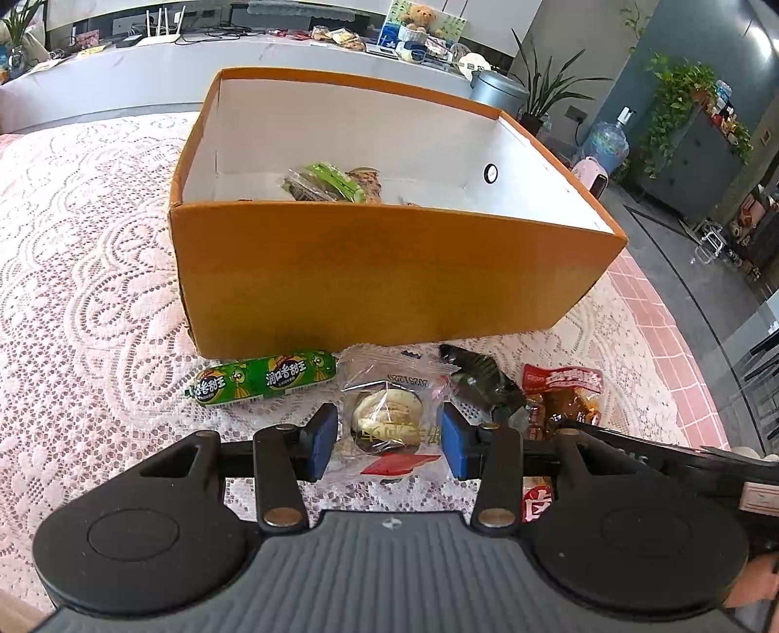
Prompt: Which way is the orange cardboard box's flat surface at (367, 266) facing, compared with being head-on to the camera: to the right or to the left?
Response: to the right

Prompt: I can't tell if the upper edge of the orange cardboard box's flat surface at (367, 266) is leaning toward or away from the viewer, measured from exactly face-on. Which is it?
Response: toward the viewer

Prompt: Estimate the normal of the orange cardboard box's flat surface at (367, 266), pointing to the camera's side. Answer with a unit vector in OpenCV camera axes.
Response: (0.28, 0.79, -0.54)

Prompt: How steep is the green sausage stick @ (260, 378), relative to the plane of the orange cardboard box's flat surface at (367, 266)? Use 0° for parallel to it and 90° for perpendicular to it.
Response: 6°

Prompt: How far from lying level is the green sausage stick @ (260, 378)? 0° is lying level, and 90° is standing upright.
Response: 0°

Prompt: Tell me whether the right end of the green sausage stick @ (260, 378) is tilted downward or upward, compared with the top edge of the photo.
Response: upward

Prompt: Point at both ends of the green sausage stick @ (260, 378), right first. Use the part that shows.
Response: (337, 363) and (184, 392)

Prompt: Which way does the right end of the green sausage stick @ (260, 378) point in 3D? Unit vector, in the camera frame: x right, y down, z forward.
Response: (0.88, -0.14, 0.44)

